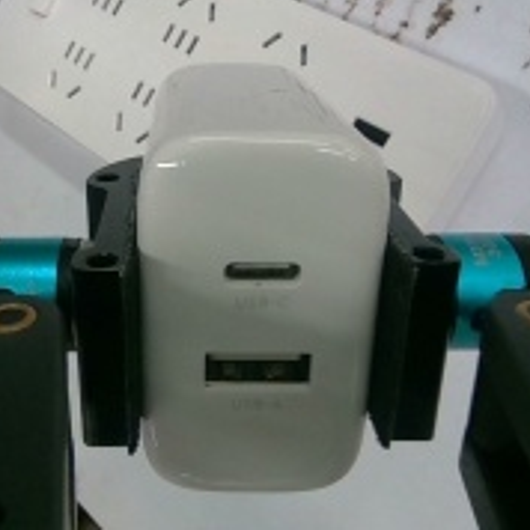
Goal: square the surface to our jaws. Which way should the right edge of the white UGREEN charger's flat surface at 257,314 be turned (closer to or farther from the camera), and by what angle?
turn it 1° farther from the camera

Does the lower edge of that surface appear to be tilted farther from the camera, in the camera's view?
yes

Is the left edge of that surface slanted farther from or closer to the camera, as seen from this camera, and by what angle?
7° closer

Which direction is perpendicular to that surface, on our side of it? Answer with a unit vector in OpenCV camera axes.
x=0.11, y=0.41, z=-0.90

